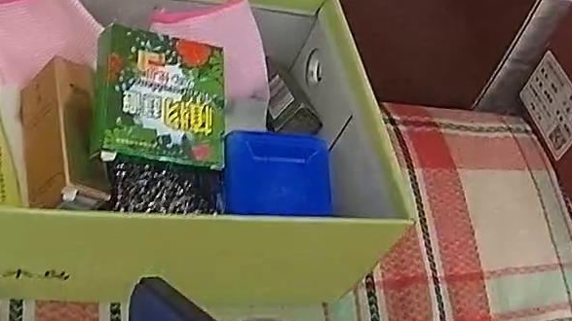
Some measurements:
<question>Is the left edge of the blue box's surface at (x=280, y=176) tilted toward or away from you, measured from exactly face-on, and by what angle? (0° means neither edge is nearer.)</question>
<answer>toward me by 25 degrees</answer>
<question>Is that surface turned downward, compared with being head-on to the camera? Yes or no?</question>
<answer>no</answer>
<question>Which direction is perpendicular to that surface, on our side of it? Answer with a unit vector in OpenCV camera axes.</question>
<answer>[0.41, -0.28, -0.87]</answer>
